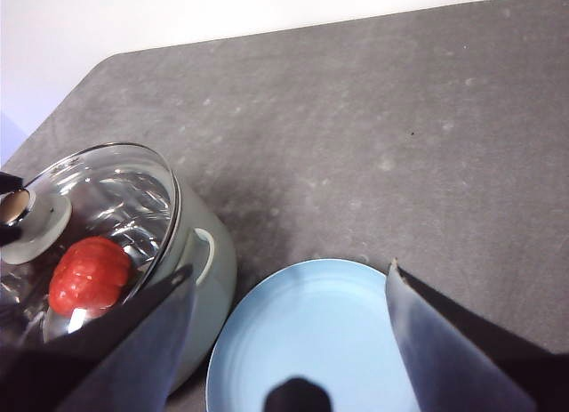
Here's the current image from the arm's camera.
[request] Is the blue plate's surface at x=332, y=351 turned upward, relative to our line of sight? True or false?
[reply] True
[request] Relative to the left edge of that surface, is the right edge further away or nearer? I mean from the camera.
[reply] Nearer
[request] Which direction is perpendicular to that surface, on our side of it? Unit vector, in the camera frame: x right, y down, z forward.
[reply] [-0.35, -0.58, -0.74]
